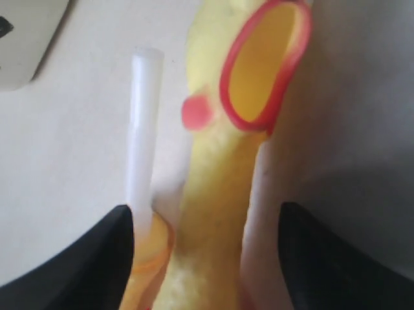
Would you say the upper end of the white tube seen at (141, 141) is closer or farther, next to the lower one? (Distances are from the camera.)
Closer.
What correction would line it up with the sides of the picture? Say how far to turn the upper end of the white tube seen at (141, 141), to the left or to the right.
Turn it 4 degrees left.
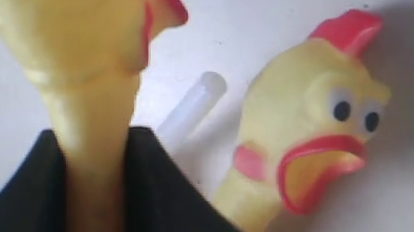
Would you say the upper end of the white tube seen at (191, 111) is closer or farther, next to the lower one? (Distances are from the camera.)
Closer.
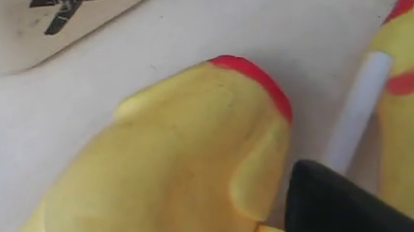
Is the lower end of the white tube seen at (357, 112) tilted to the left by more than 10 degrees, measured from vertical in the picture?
Yes.
